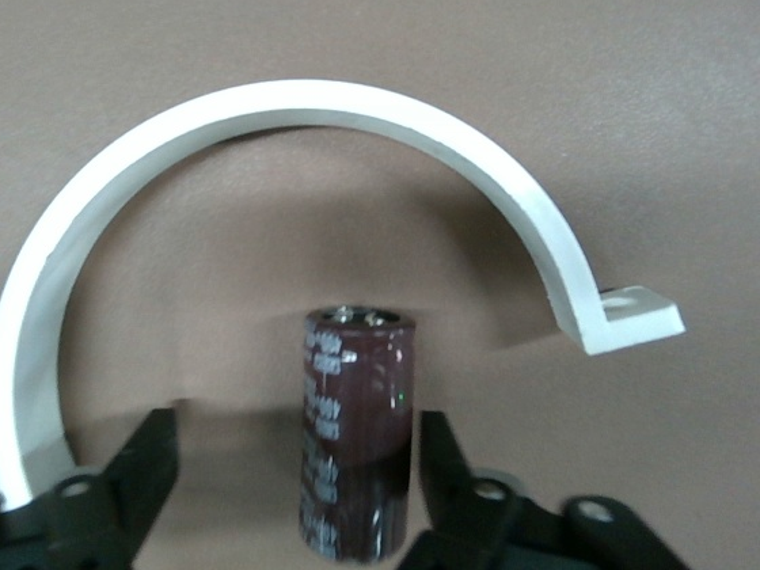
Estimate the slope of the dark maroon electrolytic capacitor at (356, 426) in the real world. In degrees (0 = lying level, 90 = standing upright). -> 1 degree
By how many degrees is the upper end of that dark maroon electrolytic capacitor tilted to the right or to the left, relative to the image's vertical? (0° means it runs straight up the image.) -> 5 degrees right
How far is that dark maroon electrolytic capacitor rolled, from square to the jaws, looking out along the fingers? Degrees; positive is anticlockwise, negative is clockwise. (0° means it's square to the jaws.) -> -5
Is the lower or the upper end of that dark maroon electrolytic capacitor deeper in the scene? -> lower
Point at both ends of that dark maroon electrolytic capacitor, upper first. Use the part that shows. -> (366, 307) and (345, 561)
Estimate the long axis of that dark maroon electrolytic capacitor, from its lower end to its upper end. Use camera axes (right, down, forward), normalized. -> [0.08, -0.99, -0.14]
